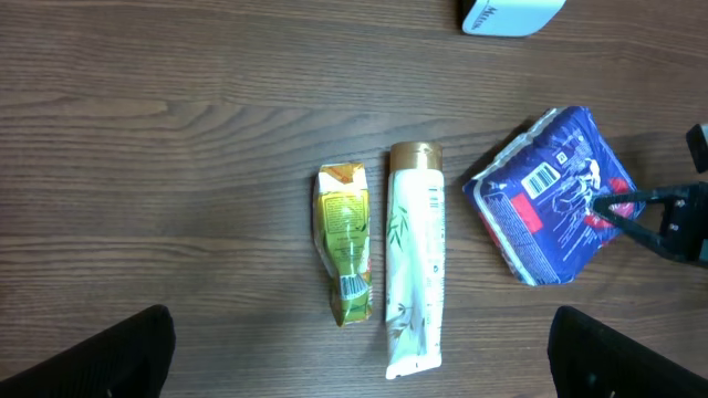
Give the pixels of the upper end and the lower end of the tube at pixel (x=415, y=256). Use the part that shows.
(x=419, y=142) and (x=411, y=381)
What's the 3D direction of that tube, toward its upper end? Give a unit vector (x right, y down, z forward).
[0.04, -1.00, 0.04]
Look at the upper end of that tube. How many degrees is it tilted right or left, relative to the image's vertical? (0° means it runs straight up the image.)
Right by 2 deg.
